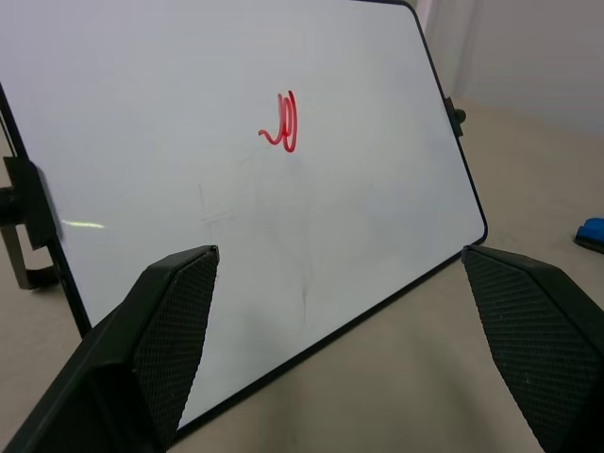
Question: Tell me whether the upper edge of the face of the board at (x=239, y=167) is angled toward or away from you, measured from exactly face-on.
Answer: away

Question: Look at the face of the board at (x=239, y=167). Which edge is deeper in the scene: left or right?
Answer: right

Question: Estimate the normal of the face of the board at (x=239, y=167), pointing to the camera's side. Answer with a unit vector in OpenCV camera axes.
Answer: [0.59, -0.18, -0.78]

